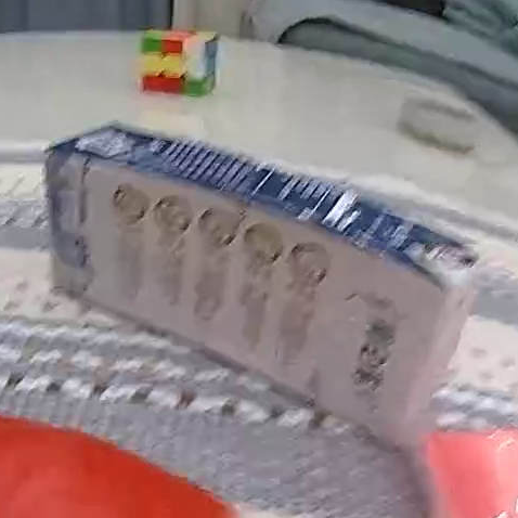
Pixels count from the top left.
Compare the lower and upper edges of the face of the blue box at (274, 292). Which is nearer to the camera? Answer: The upper edge
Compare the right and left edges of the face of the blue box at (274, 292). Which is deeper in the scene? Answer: The left edge
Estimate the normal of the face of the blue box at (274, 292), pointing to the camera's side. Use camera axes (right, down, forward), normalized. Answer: [-0.47, 0.30, -0.83]
